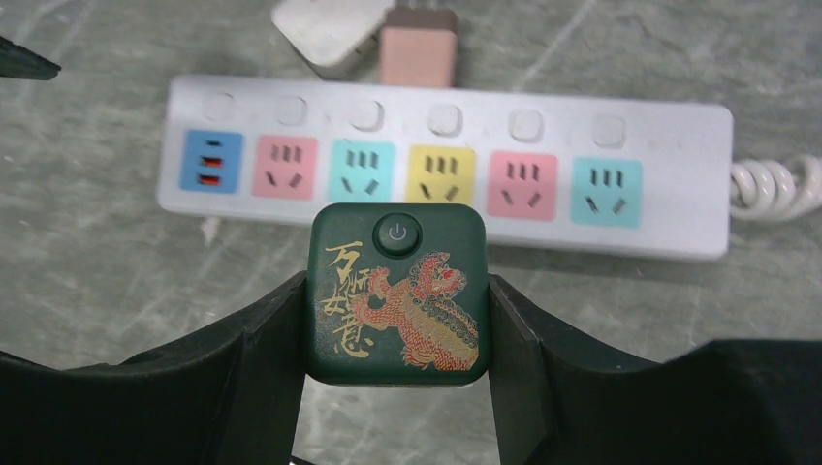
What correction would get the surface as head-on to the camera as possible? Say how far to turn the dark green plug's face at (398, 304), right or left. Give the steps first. Normal (right, down, forward): x=-0.02, y=-0.25, z=-0.97
Result: turn it 3° right
